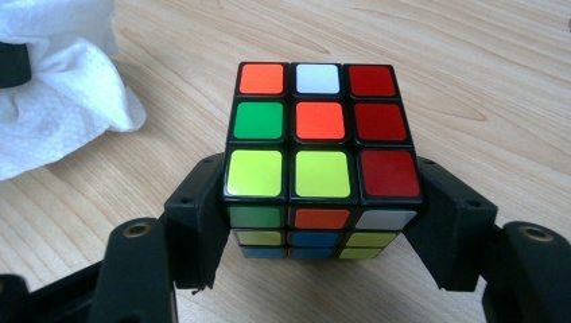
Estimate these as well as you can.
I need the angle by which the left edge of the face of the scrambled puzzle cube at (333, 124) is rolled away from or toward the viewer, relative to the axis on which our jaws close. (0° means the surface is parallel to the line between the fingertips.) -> 1 deg away
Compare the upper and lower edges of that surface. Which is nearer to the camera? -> Lower
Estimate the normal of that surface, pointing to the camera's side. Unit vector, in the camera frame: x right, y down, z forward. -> x=-0.01, y=-0.50, z=-0.87
